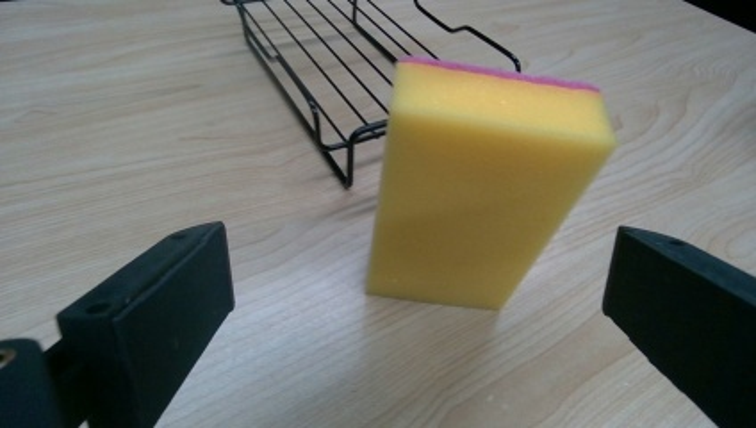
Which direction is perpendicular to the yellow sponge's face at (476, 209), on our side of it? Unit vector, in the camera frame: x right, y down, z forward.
x=-0.09, y=0.75, z=-0.66
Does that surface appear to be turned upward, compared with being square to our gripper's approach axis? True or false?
False
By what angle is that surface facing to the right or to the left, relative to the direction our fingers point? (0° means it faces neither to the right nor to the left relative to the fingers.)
Left by 6 degrees
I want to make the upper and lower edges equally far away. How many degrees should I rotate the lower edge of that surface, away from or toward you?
Turn it toward me by 48 degrees
